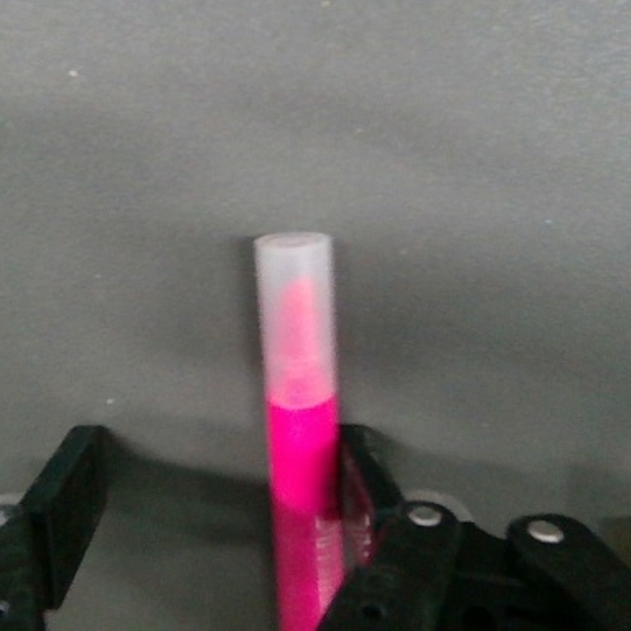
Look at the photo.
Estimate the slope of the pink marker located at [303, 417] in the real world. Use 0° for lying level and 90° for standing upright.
0°

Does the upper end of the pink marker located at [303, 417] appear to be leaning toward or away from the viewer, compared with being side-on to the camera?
toward

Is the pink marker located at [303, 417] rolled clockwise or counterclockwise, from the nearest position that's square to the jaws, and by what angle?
2° CCW

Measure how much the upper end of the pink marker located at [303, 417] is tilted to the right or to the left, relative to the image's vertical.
2° left

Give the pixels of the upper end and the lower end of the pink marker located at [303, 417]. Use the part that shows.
[295, 233] and [311, 630]

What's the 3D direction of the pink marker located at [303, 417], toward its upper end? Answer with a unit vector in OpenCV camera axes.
[-0.03, -0.94, -0.35]

